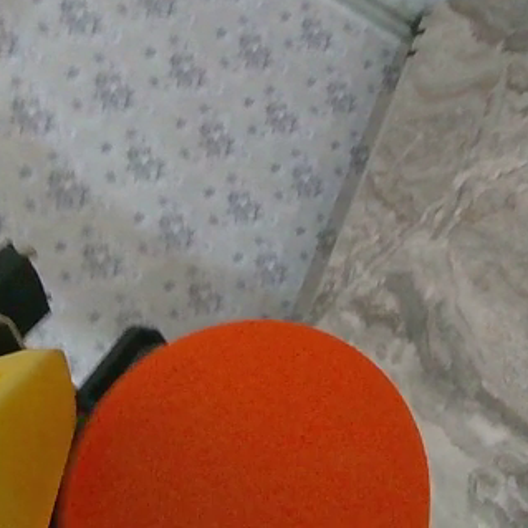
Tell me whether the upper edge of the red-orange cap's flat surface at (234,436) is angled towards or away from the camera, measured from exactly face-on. away from the camera
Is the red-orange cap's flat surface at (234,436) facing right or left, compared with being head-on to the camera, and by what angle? 8 degrees left
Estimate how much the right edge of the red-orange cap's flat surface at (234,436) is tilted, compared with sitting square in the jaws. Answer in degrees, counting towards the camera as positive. 2
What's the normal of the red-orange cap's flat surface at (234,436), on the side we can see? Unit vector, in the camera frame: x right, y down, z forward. x=-0.09, y=-0.54, z=-0.83
